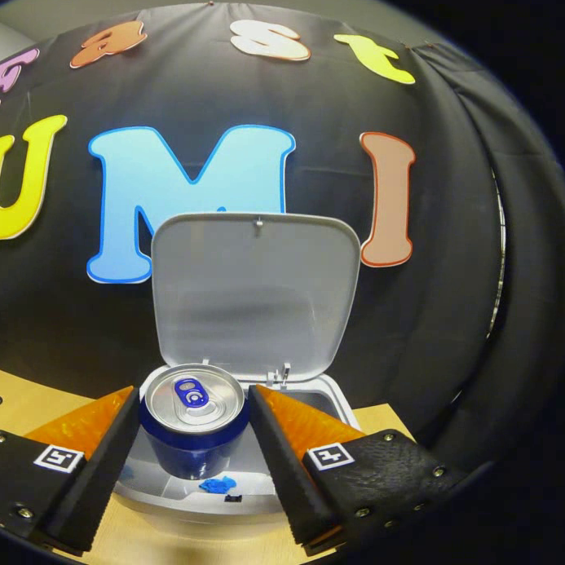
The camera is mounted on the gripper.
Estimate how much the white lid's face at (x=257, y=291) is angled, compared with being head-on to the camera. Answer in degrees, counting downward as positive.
24
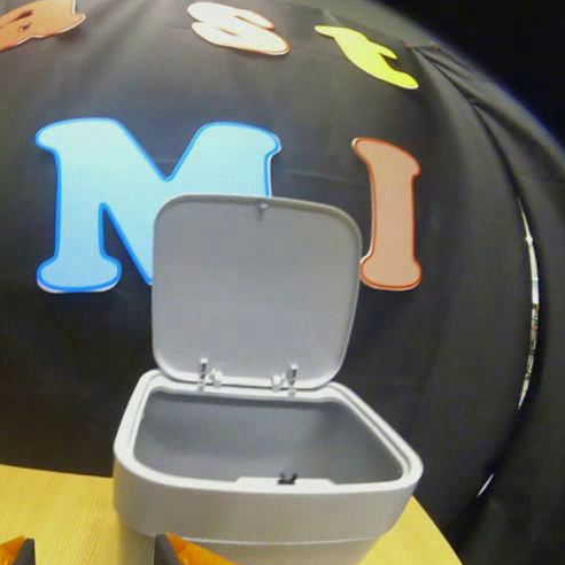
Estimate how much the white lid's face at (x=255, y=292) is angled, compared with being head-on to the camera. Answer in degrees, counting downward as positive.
12
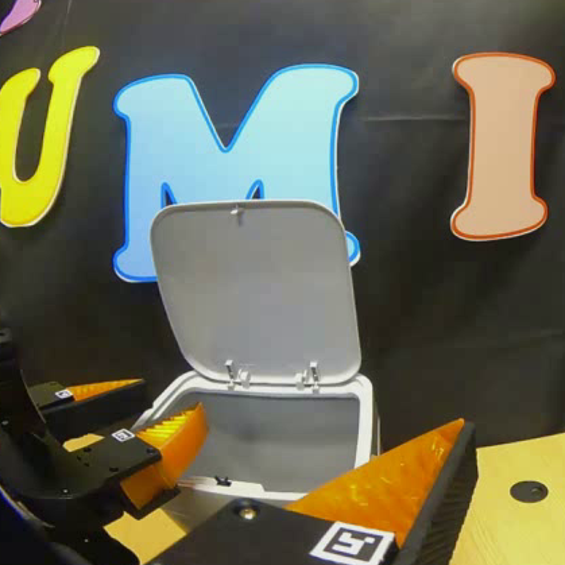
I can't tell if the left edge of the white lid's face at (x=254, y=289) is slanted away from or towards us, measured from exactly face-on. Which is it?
Away.
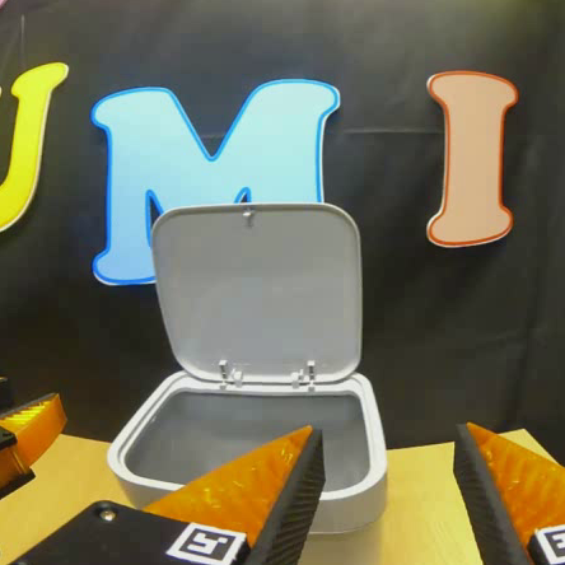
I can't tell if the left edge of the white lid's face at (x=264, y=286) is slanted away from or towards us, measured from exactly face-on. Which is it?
Away.
